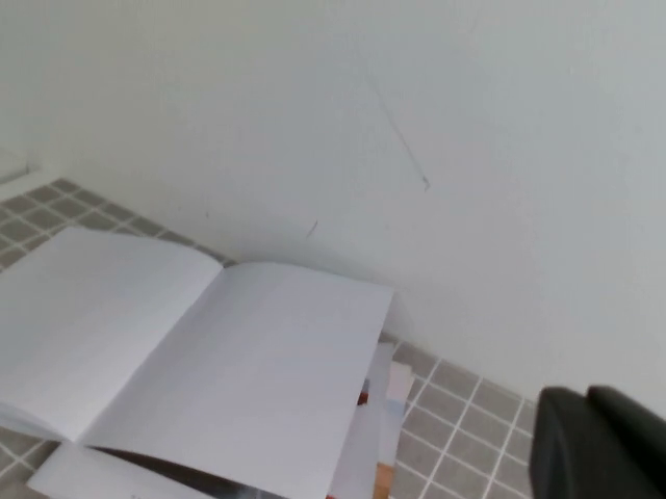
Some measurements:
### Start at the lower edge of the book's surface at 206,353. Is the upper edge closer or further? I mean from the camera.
Further.

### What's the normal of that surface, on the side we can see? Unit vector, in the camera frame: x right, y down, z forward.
(0.03, -0.81, -0.58)

